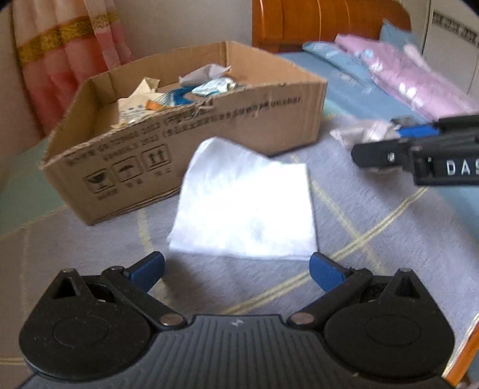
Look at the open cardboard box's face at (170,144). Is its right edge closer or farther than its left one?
Farther.
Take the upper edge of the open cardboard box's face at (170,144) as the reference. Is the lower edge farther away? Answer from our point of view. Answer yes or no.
Yes.
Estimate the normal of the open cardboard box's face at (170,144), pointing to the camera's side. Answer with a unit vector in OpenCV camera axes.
x=0.44, y=0.68, z=-0.59
